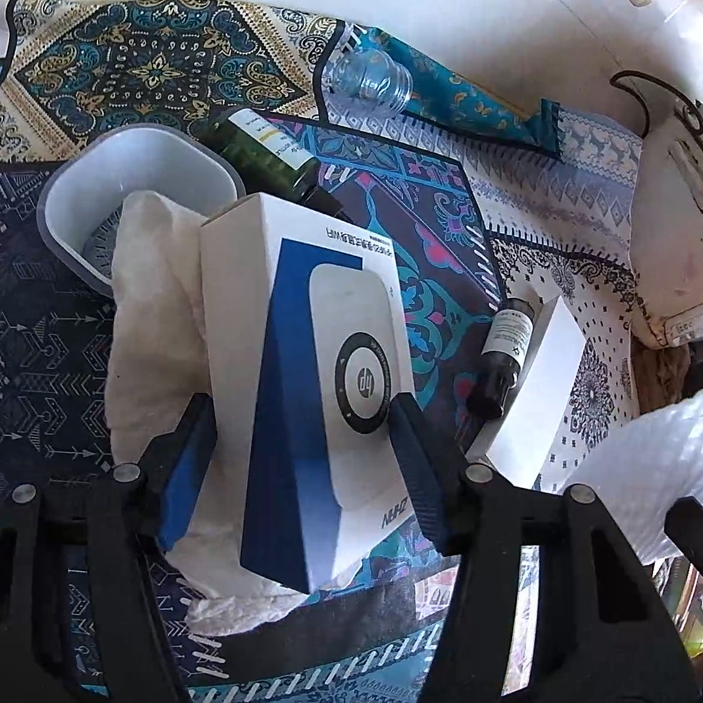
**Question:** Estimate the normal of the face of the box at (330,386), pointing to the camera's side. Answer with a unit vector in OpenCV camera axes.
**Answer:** (0.78, -0.11, -0.61)

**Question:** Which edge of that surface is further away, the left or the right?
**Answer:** the right edge

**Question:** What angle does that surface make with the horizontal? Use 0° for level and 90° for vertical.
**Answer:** 25°

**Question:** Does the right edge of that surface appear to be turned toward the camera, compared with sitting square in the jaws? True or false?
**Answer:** false

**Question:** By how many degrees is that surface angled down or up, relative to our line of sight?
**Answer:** 3° up

